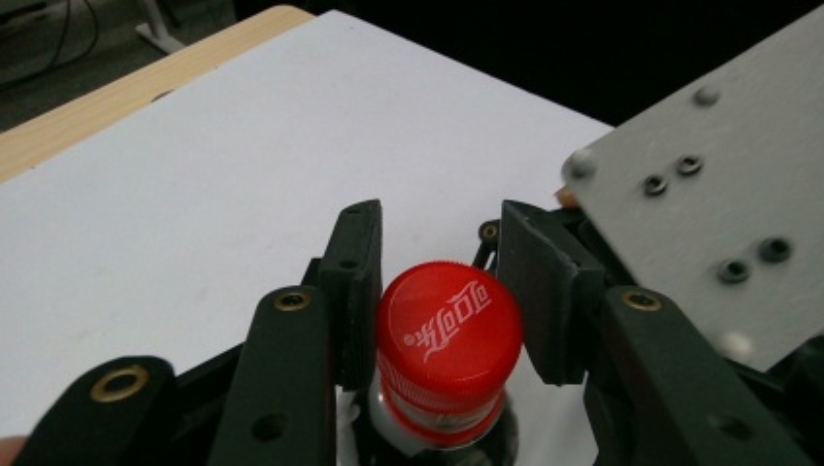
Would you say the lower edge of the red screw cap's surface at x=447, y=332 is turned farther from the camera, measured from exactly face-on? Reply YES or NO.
NO
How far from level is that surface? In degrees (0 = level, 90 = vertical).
5°.
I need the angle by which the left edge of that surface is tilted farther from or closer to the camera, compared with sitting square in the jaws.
2° closer.
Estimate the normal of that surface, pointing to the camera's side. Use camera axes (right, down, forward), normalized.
x=0.04, y=-0.63, z=-0.78
